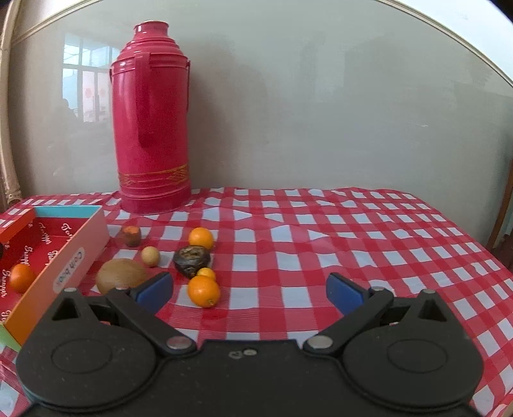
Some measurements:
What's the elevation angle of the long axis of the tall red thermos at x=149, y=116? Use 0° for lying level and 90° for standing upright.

89 degrees

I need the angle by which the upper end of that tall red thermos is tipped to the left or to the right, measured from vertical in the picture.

to the left by 3 degrees

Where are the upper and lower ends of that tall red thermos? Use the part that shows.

x=149, y=21 and x=160, y=213

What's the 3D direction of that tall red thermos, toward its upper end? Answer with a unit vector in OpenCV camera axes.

(0.03, -0.90, -0.44)

